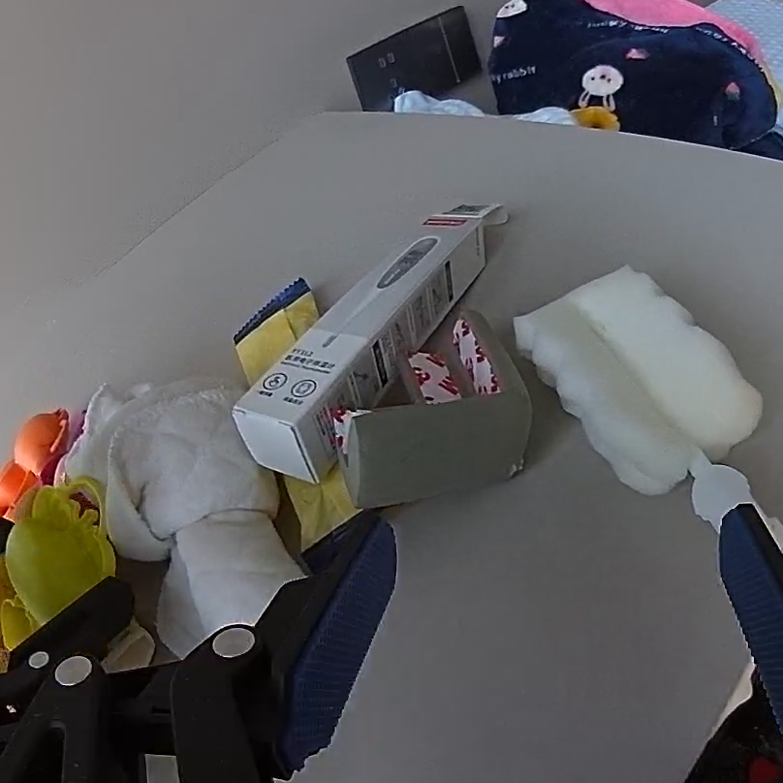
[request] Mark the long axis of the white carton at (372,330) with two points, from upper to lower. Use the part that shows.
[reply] (497,205) and (256,461)
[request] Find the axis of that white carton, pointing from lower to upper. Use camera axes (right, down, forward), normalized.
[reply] (0.50, -0.62, 0.61)
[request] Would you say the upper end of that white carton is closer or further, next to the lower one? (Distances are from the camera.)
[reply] Further.
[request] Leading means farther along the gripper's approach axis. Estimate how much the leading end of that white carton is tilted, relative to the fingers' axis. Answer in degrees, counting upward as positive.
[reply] 24
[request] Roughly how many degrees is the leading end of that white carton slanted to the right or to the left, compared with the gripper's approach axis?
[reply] Right by 20°.
